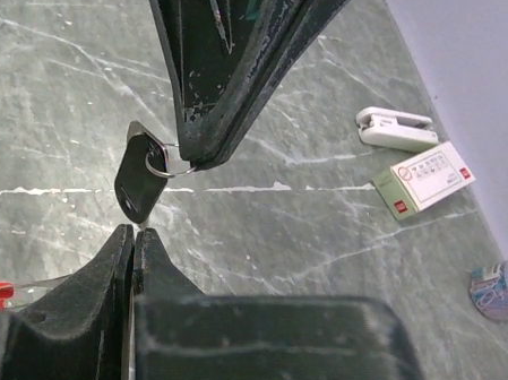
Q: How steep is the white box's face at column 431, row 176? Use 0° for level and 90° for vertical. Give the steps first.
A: Normal (right, down, forward): [0.45, -0.40, -0.80]
Up: [0.49, -0.40, -0.77]
Result: 3°
